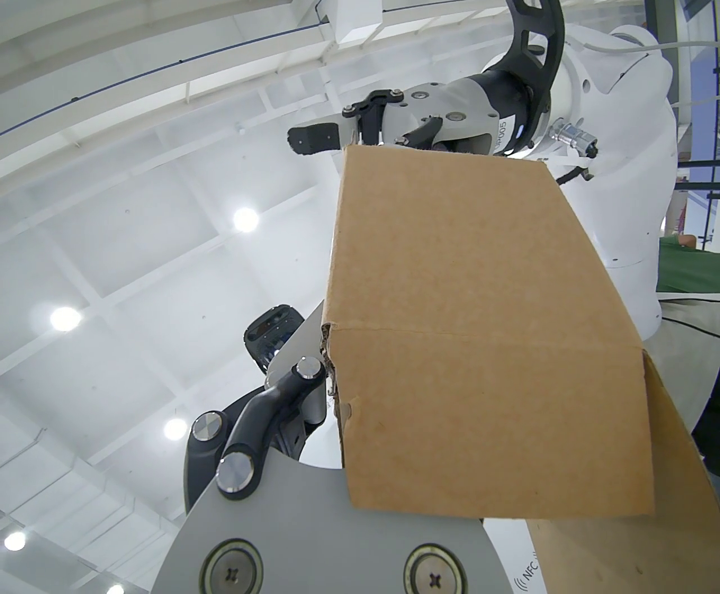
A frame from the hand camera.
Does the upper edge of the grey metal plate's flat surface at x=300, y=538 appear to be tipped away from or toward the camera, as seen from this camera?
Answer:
Away
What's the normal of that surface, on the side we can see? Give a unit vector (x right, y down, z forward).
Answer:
x=0.02, y=-0.80, z=-0.60
